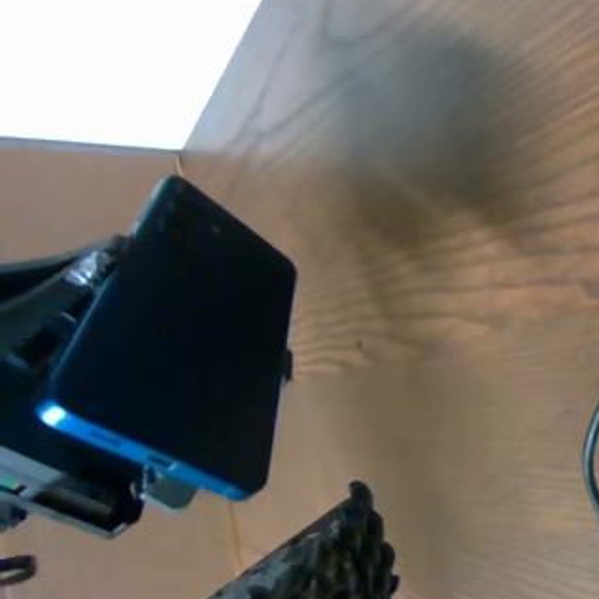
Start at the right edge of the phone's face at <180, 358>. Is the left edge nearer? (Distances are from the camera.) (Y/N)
Y
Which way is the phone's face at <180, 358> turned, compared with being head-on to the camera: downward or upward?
upward
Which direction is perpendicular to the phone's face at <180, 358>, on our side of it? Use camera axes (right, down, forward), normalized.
[0.66, -0.57, -0.49]
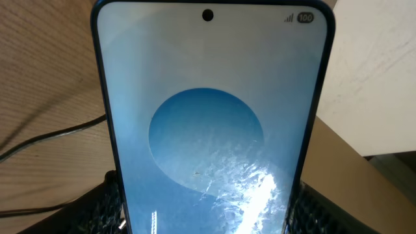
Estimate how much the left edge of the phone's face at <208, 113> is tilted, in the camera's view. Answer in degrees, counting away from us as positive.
4
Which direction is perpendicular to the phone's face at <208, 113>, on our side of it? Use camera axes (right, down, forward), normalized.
[-0.07, 0.37, -0.93]
